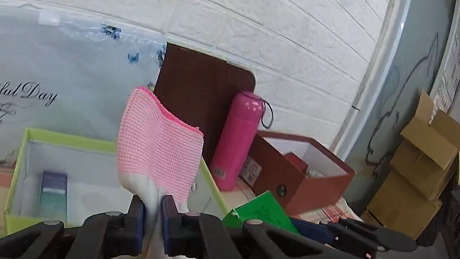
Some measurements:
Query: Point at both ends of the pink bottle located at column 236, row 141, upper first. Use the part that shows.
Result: column 253, row 93 and column 216, row 188
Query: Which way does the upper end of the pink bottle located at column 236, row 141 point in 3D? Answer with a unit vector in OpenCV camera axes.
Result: [0.34, -0.90, -0.28]
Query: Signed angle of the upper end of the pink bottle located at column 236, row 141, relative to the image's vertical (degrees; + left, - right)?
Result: -21
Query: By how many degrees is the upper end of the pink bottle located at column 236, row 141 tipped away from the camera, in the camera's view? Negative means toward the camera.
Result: -18
